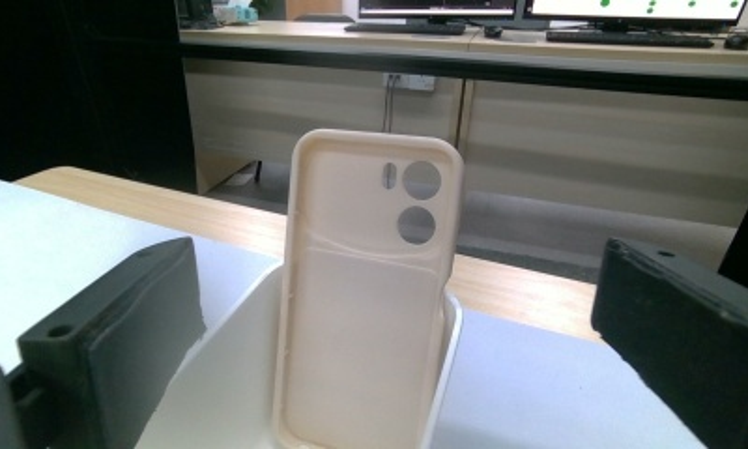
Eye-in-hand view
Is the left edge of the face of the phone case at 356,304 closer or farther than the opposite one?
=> Farther.
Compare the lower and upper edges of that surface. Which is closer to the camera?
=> Upper.
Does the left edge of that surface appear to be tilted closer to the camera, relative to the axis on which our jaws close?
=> No.
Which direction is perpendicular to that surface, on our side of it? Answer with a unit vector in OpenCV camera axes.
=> x=-0.24, y=0.11, z=-0.97
